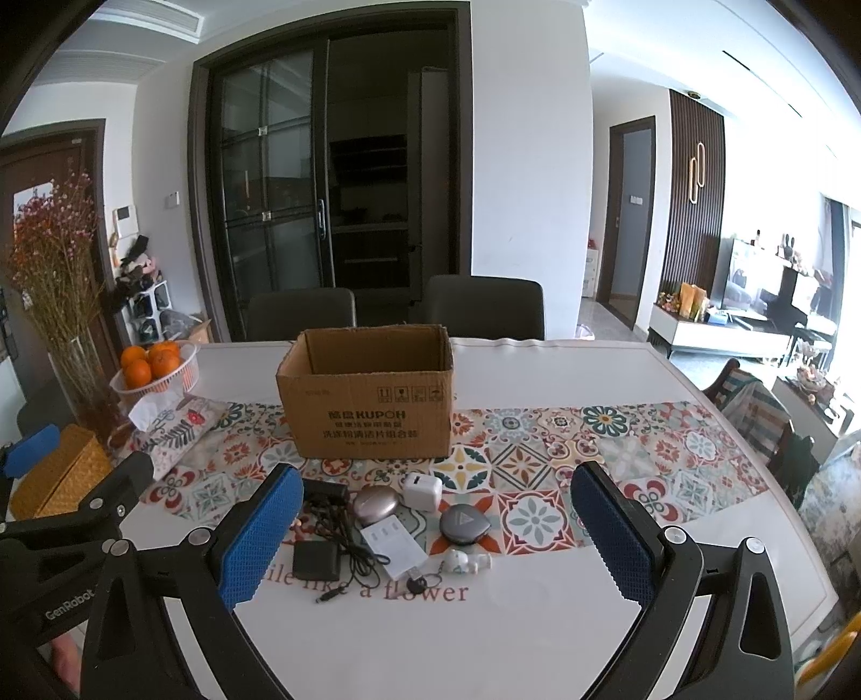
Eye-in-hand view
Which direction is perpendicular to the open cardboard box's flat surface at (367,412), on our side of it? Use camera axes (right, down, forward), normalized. [0.03, 0.46, -0.89]
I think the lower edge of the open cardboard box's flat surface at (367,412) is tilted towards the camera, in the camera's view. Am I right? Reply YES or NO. NO
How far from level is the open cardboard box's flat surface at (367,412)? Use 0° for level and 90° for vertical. 89 degrees
